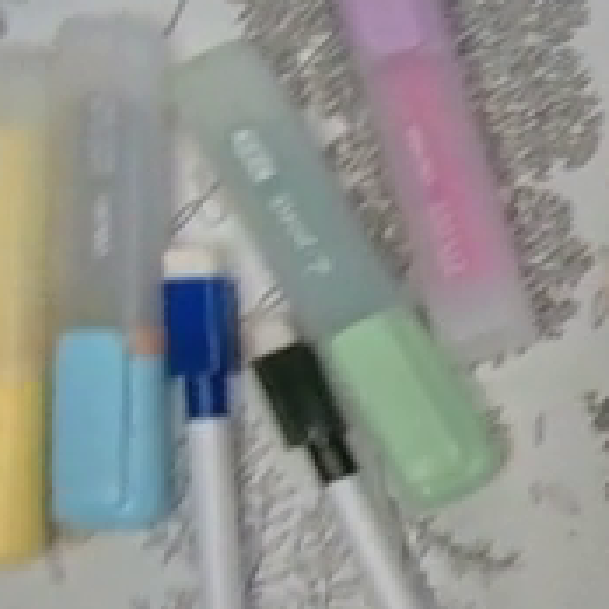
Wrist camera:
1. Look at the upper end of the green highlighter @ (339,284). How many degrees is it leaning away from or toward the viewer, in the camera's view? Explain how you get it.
Ends: upper (206,54); lower (462,495)
Axis, lower to upper (right, down, forward): (-0.44, -0.85, 0.29)
Result: 17 degrees away from the viewer
